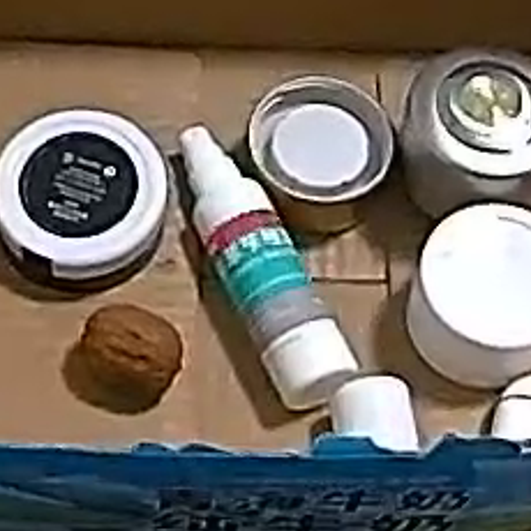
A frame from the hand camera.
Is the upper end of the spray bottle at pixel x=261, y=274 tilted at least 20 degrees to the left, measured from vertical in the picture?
Yes.
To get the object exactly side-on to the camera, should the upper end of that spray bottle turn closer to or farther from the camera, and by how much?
Turn it 27 degrees closer to the camera.
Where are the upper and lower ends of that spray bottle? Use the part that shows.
x=183, y=130 and x=338, y=417
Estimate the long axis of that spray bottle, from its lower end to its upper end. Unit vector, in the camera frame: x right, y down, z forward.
[-0.43, -0.79, 0.44]
